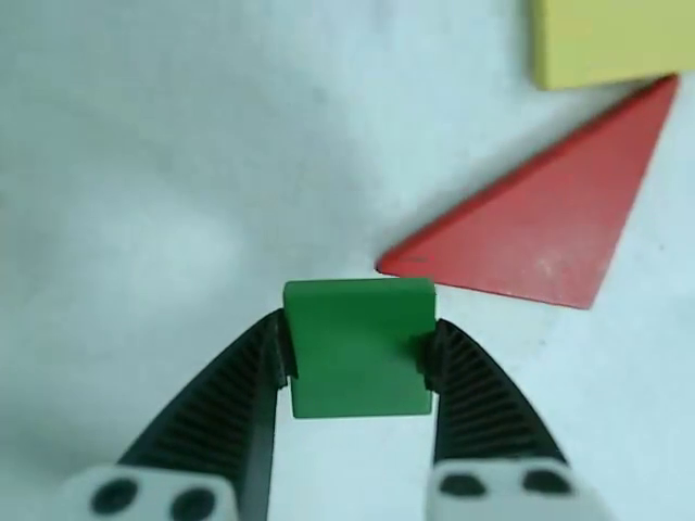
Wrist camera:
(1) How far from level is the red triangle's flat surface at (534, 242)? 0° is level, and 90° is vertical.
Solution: 2°.
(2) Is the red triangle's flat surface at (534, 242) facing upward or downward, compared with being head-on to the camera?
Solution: Down.
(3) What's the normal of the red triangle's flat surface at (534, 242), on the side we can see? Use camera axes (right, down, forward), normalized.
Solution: [0.01, 0.45, -0.89]
